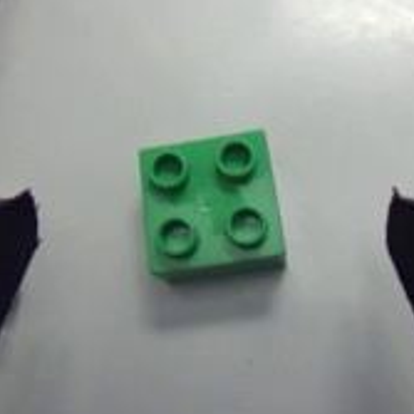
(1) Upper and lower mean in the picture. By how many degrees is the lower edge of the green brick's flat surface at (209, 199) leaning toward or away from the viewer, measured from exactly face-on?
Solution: 14° toward
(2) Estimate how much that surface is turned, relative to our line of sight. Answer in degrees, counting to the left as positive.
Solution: 7
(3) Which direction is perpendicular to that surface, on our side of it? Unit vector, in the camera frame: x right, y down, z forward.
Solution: x=-0.12, y=-0.23, z=-0.97
